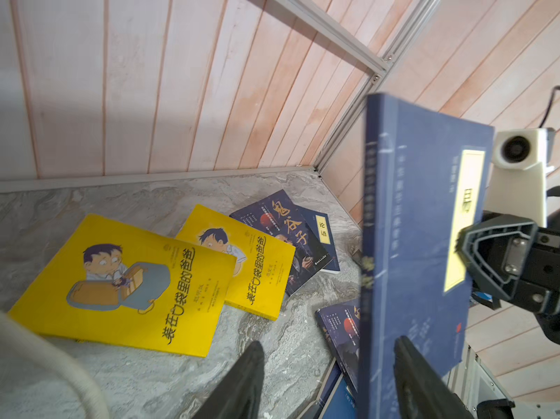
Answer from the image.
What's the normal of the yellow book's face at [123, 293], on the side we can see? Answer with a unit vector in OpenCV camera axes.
x=0.35, y=-0.52, z=-0.78

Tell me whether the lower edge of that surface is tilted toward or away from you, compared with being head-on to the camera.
toward

